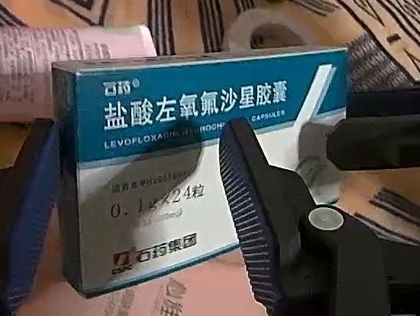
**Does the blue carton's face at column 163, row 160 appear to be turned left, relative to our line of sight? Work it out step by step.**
Normal (right, down, forward): x=0.62, y=0.23, z=-0.75
Result: no

